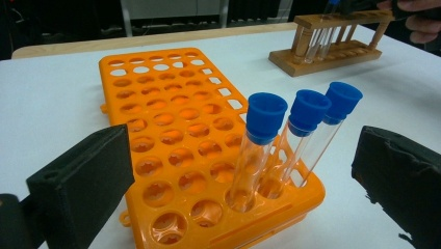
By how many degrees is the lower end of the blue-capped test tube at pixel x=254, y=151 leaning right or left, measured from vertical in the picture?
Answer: left by 18°
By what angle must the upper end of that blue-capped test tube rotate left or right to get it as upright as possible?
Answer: turn it left by 1°
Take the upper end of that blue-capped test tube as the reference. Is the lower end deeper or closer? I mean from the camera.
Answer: deeper
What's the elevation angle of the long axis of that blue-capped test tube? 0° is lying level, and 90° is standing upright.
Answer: 89°
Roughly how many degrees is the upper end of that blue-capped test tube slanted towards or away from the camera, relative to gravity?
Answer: towards by 1°
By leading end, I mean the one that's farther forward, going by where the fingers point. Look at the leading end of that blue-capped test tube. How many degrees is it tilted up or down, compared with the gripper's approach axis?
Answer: down by 64°
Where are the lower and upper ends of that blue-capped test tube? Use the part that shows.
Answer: x=235, y=210 and x=273, y=94
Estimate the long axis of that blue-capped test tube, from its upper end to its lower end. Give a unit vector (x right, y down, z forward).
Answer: (-0.11, 0.73, 0.68)
